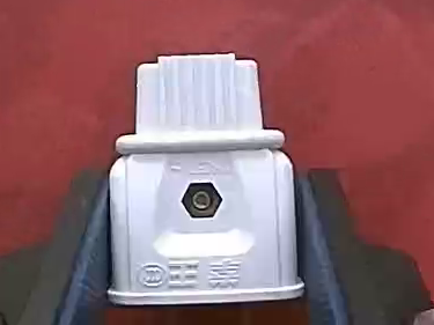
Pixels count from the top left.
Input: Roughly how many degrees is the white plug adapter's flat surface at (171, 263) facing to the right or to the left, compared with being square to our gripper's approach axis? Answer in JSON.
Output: {"direction": "left", "degrees": 4}
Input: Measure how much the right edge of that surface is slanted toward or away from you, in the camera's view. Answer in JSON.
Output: {"direction": "toward", "degrees": 5}
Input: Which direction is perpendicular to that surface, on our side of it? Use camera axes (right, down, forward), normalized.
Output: (-0.03, -0.20, -0.98)
